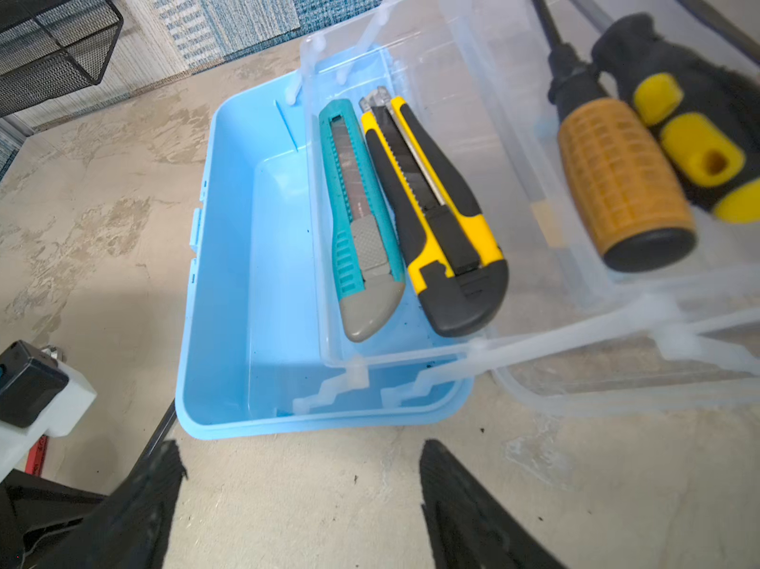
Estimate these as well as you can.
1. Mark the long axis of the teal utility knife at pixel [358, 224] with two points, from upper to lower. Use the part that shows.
[336, 99] and [379, 339]
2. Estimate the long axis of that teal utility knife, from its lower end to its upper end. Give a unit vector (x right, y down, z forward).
x=-0.17, y=-0.86, z=0.47
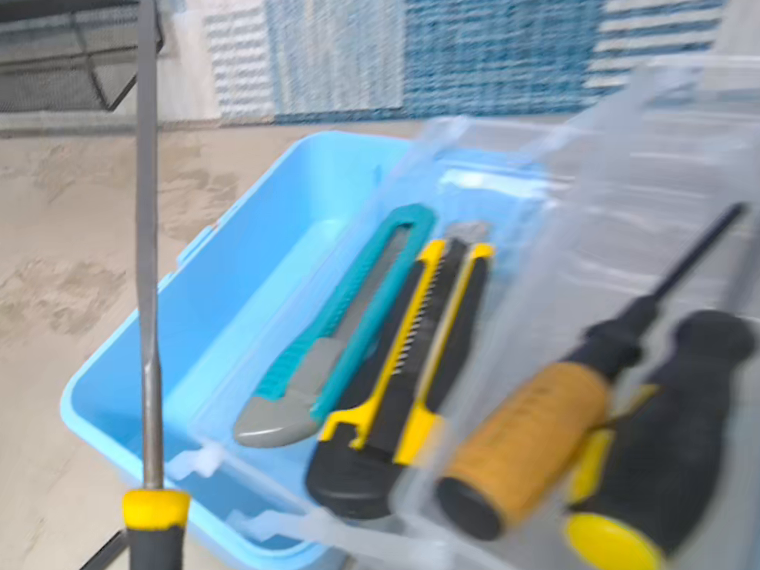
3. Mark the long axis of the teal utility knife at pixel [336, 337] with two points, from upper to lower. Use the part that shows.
[424, 206] and [256, 457]
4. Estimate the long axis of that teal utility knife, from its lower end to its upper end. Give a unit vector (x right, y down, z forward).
x=0.39, y=-0.61, z=0.69
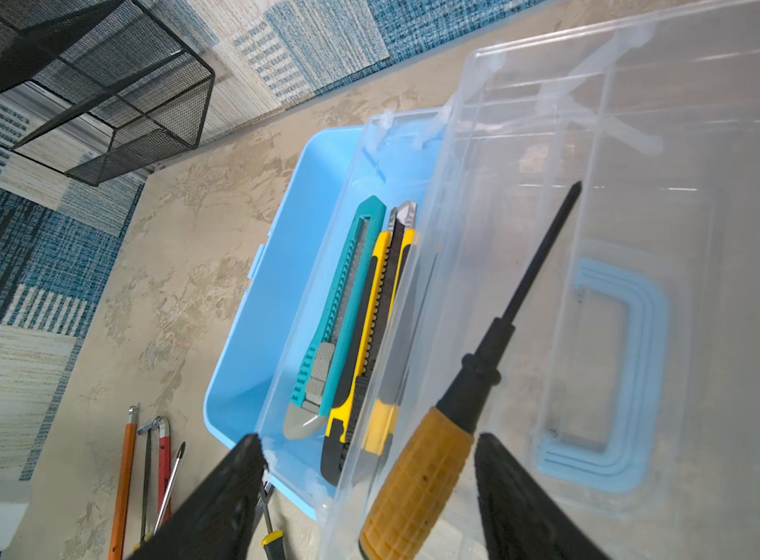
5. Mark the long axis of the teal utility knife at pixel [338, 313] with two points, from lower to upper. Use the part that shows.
[300, 442] and [373, 195]
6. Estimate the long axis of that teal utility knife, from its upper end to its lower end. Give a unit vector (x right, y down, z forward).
x=-0.26, y=0.92, z=-0.28
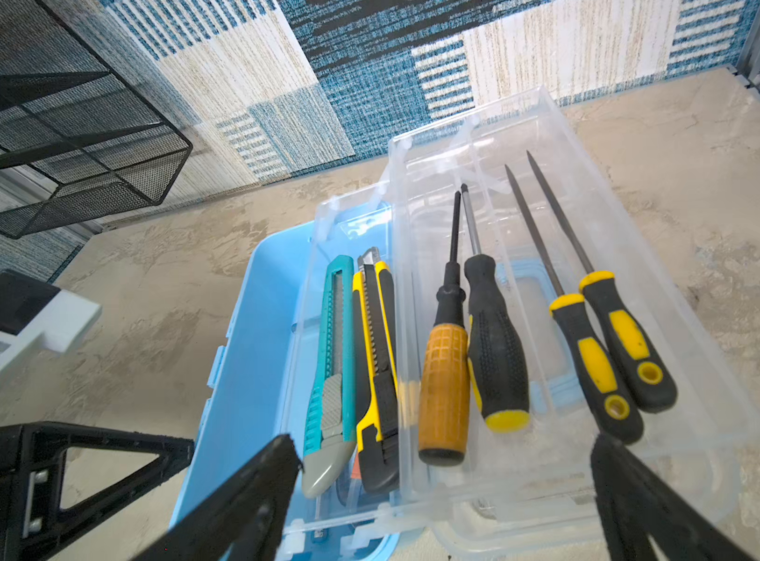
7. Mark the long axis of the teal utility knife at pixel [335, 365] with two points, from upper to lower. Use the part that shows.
[340, 255] and [329, 496]
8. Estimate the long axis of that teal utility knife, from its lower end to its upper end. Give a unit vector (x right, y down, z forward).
x=-0.05, y=-0.73, z=0.68
